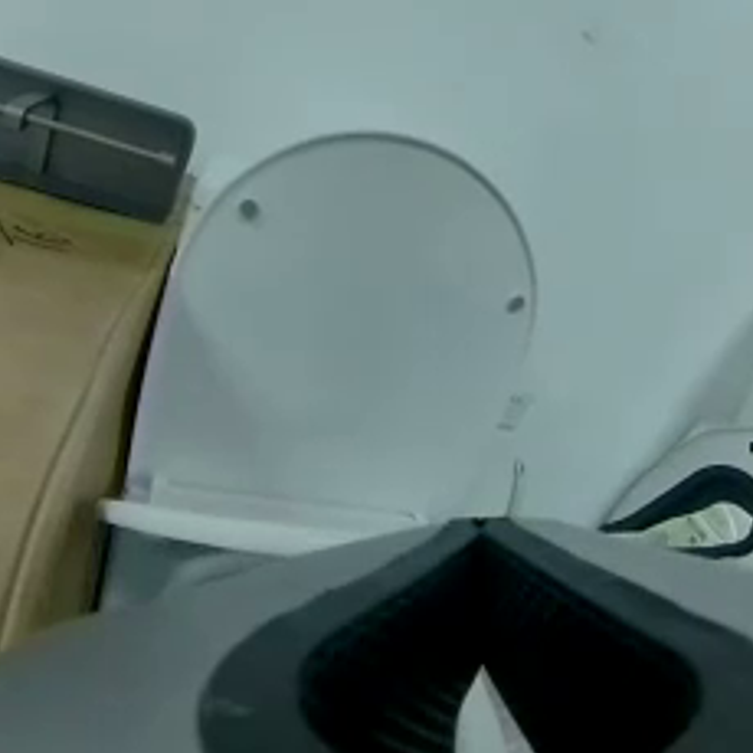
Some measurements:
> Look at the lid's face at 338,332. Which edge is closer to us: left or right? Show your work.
Normal (right, down, forward): (0.23, 0.51, -0.83)
Result: The left edge
